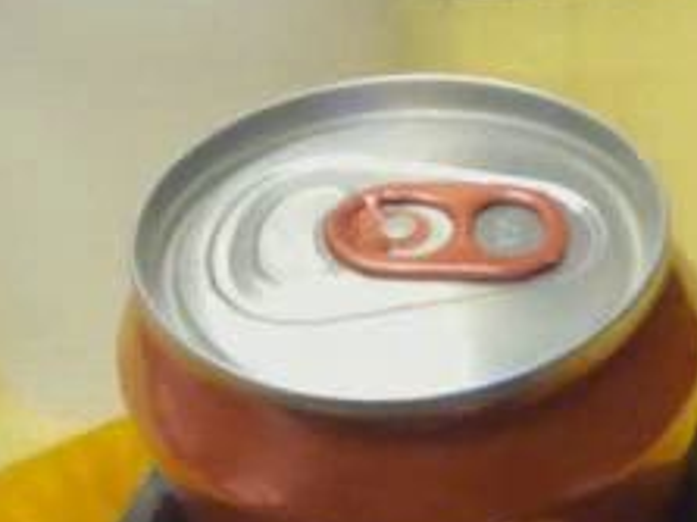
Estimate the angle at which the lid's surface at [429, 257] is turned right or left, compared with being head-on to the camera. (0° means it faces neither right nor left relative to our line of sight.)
Left by 5°.
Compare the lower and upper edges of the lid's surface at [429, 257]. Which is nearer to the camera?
Lower.
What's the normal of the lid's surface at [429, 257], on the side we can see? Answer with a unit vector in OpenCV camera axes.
(-0.13, -0.55, -0.83)
